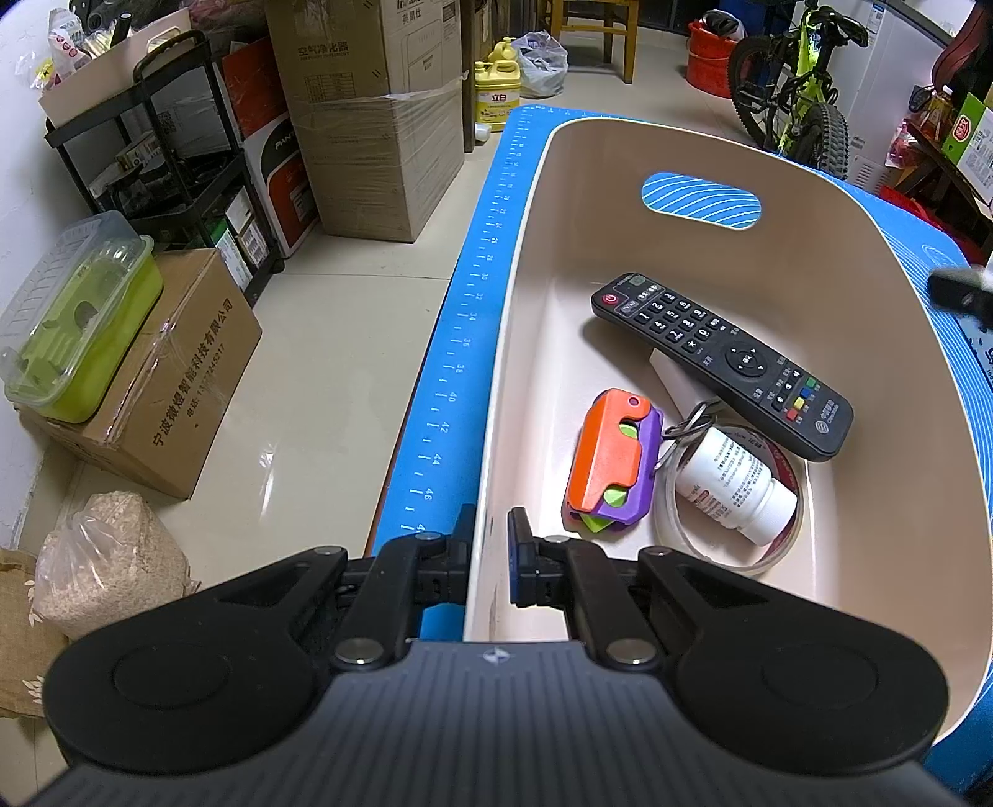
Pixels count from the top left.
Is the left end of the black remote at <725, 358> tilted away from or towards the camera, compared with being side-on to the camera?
away from the camera
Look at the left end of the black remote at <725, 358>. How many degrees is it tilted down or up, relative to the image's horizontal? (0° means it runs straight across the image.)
up by 35°
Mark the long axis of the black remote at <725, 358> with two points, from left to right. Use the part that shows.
<602, 278> and <840, 447>
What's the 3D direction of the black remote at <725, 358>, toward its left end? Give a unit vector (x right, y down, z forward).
(-0.62, -0.58, 0.53)
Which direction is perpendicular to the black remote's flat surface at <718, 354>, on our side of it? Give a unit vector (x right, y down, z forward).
(-0.10, -0.62, -0.78)
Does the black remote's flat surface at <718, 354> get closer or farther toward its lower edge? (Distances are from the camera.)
closer
